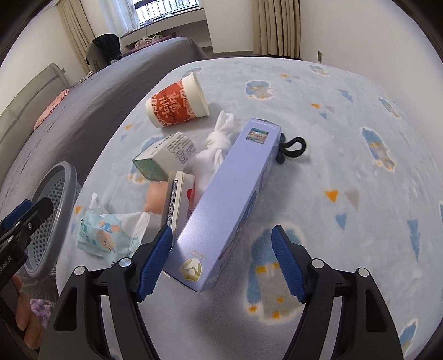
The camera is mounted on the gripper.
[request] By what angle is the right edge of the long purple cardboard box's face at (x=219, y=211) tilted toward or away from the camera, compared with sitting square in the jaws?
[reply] 9° toward
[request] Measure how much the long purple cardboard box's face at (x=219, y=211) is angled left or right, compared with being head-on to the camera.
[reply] 10° left
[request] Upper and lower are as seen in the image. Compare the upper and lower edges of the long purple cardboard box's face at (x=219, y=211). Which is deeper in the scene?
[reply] upper
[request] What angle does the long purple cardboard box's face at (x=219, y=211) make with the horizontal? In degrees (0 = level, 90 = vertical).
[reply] 2°
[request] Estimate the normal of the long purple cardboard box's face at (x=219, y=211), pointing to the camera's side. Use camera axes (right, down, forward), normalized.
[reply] [-0.16, -0.52, -0.84]
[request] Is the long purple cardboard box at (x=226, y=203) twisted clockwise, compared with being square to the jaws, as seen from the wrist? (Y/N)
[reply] Y
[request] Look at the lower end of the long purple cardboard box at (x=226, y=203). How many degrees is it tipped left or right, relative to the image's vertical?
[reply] 28° left
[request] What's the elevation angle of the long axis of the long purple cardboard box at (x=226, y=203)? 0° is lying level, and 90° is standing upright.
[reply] 2°
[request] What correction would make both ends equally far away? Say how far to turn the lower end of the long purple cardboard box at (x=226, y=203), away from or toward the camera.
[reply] turn it 25° away from the camera
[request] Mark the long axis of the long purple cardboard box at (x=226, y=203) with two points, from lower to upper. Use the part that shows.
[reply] (x=181, y=284) and (x=269, y=120)
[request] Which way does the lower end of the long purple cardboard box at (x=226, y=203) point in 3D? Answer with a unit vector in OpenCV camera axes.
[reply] [-0.46, 0.79, -0.40]
